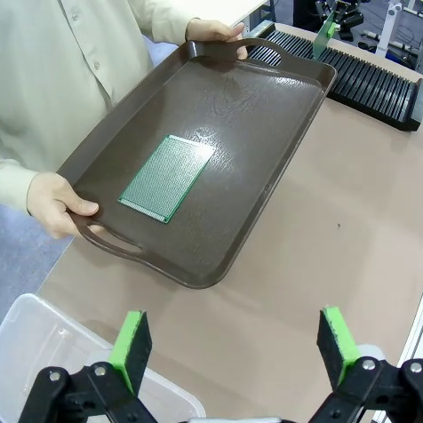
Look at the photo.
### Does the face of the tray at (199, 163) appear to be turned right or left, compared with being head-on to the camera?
left

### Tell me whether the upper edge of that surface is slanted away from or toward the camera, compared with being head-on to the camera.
away

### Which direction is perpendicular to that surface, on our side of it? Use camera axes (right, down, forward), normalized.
[-0.20, -0.46, -0.86]

